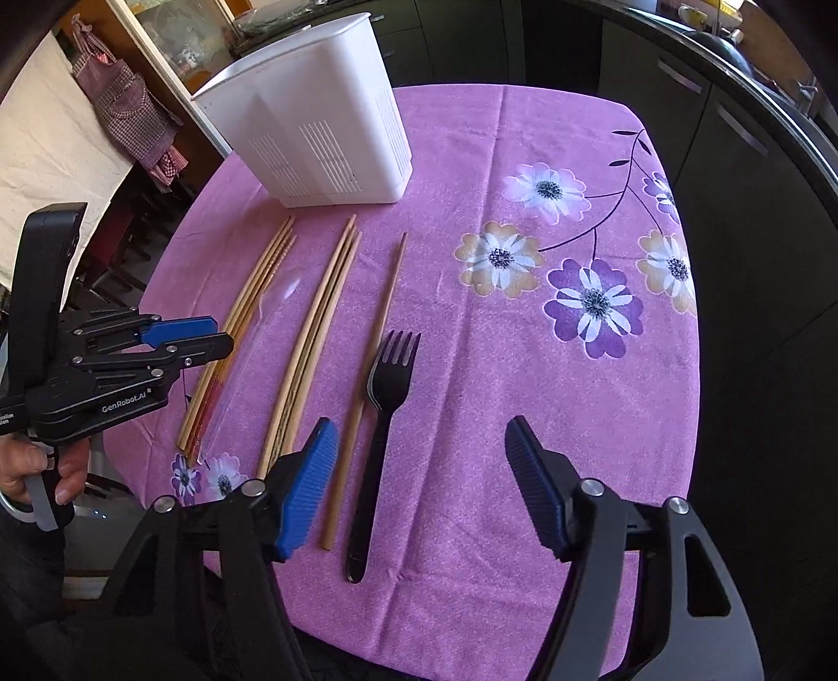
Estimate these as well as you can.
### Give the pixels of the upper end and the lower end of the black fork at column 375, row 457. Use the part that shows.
column 400, row 329 and column 352, row 583

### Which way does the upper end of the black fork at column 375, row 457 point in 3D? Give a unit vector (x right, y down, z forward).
x=0.18, y=-0.95, z=0.24

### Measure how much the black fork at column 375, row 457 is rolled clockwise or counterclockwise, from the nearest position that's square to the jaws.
Clockwise by 12°.

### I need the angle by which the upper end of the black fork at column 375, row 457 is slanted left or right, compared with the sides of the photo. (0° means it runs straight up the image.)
Right by 11°.

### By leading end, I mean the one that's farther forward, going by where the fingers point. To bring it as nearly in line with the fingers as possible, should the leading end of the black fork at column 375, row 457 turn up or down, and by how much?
Turn it down by 62°.

